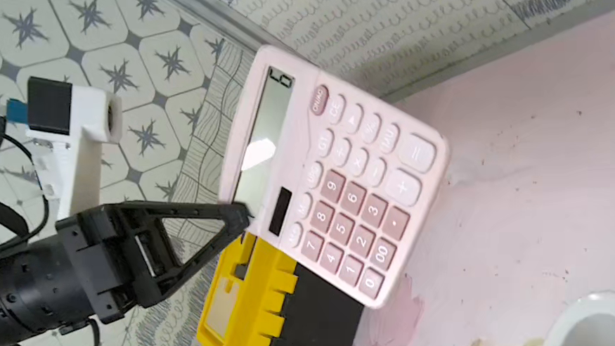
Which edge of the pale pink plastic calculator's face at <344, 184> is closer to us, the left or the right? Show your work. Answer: Normal (right, down, forward): x=-0.53, y=-0.01, z=-0.85
Result: right
